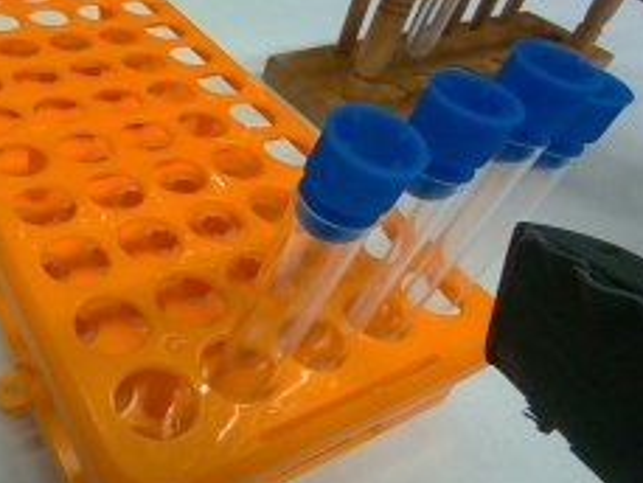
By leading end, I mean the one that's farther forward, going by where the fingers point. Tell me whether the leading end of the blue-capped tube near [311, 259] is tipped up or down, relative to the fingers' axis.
down
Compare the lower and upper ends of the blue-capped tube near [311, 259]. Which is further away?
lower
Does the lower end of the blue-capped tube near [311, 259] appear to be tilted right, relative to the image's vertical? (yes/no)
no
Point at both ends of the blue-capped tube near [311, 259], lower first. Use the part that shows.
[233, 399] and [392, 113]
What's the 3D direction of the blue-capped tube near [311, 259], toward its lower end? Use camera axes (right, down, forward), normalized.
[-0.31, 0.58, 0.76]
